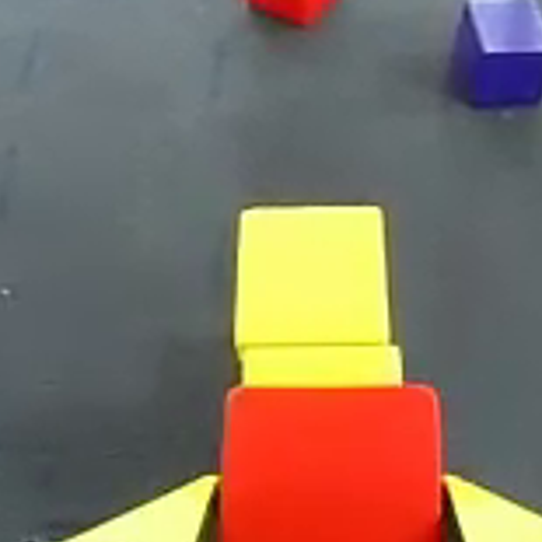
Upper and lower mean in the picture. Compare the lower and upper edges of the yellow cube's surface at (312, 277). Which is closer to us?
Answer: the lower edge
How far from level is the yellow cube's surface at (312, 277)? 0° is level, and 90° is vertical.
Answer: 1°
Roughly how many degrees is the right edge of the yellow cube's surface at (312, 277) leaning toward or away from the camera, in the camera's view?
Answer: toward the camera by 1°
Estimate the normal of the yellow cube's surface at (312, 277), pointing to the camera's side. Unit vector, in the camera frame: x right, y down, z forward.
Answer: [-0.07, -0.42, -0.91]
